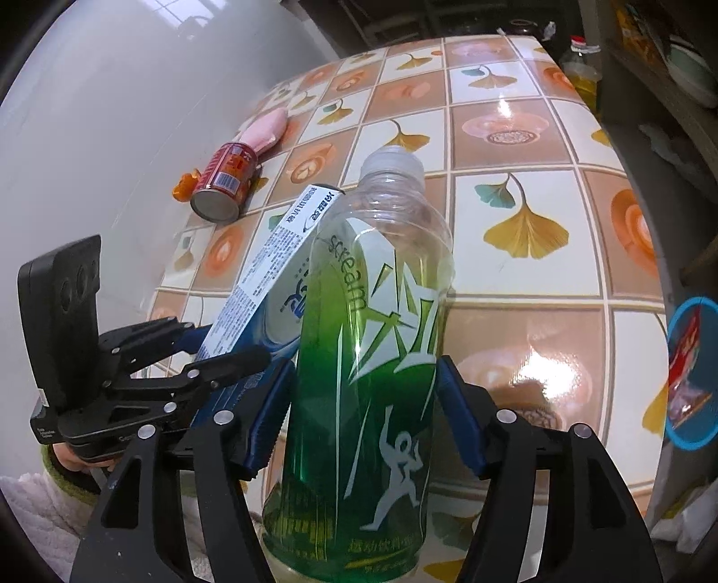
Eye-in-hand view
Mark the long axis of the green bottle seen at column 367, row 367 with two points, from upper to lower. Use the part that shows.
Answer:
column 398, row 146 and column 331, row 581
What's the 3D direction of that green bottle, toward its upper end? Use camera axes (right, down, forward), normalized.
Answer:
x=0.16, y=-0.91, z=0.38
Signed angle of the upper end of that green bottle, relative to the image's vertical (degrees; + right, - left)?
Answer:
9
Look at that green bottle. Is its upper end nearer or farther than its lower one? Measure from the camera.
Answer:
Farther.
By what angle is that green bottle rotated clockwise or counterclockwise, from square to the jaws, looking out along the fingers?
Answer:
11° clockwise.
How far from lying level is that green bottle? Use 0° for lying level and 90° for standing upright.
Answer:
3°.
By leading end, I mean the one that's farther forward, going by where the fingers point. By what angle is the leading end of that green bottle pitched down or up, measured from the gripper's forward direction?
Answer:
53° up.
